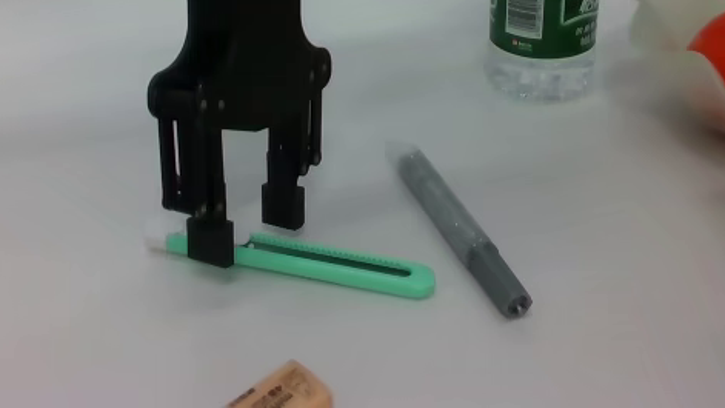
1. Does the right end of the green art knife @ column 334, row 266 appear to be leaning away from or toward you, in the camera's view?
toward
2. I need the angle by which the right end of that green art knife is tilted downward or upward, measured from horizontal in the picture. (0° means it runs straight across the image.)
down by 11°
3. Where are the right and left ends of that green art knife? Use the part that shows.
column 435, row 286 and column 235, row 246
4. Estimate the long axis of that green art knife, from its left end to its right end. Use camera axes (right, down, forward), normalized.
x=0.96, y=0.17, z=-0.24
